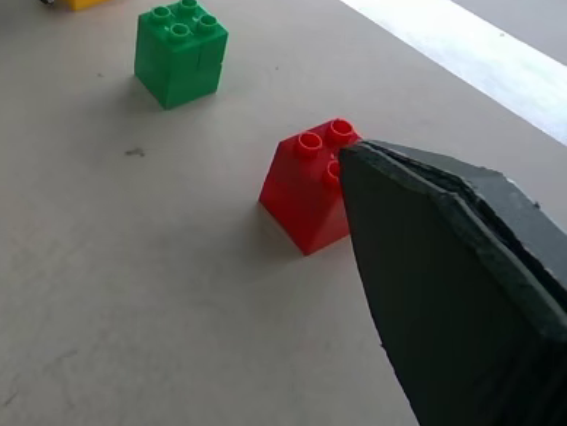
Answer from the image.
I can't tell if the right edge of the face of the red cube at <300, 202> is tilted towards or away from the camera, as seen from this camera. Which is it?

towards the camera

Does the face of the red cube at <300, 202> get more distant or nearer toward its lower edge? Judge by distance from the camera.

more distant

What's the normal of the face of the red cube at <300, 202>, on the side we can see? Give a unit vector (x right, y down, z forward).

x=-0.73, y=0.39, z=-0.55

